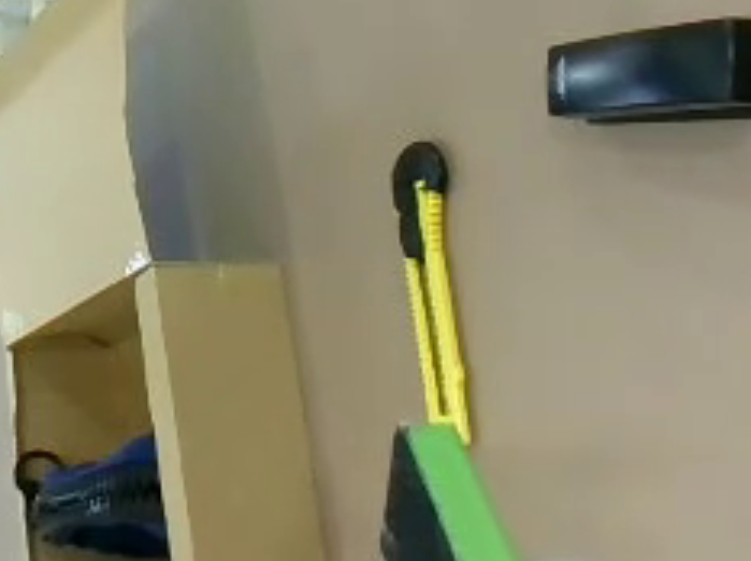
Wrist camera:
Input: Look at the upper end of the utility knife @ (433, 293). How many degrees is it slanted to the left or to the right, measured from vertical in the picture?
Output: left by 7 degrees
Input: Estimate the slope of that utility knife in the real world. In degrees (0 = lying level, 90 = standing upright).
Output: 1 degree
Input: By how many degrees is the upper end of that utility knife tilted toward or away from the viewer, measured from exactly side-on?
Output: away by 4 degrees
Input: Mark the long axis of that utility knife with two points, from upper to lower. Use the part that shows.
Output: (412, 143) and (451, 445)
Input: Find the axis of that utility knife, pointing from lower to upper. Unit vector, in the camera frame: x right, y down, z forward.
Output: x=-0.13, y=-0.99, z=0.09
